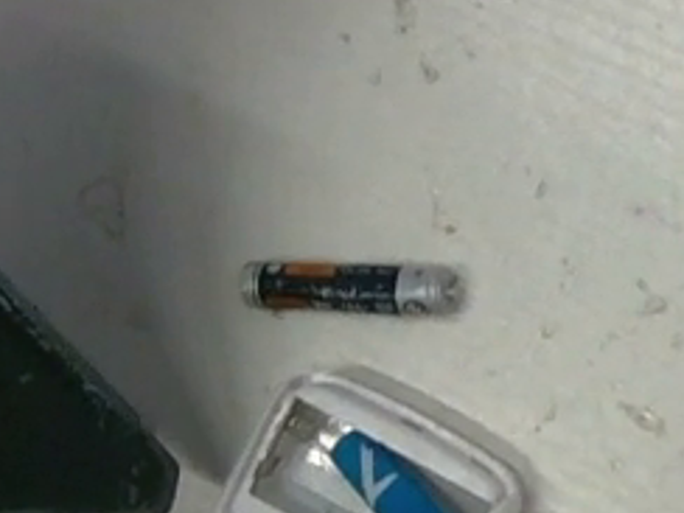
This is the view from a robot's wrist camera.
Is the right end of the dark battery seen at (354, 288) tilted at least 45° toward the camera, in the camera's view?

No

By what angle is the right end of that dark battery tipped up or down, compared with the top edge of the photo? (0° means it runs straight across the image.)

Down by 2°

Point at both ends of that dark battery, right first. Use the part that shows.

(461, 292) and (242, 284)

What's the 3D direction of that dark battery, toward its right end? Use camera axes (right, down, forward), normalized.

x=0.92, y=0.02, z=-0.39

